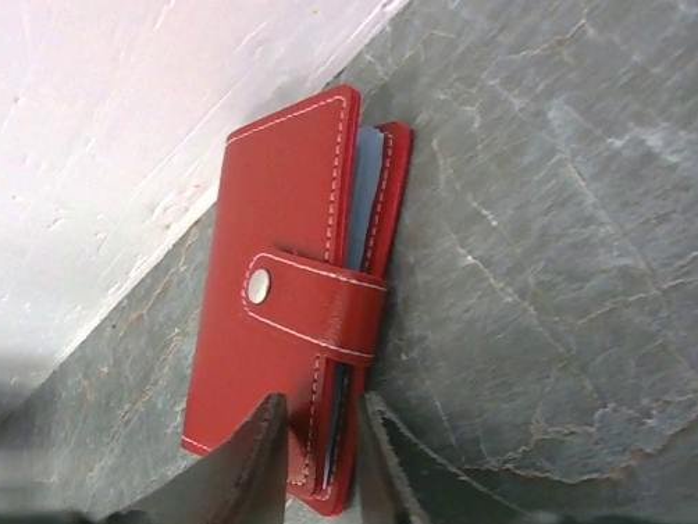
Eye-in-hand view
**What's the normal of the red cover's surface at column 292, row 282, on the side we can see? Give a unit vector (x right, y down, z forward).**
(-0.73, -0.17, -0.66)

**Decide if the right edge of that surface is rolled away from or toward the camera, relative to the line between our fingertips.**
toward

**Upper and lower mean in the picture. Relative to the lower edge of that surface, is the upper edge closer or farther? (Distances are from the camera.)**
farther

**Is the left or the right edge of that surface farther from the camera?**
the left edge

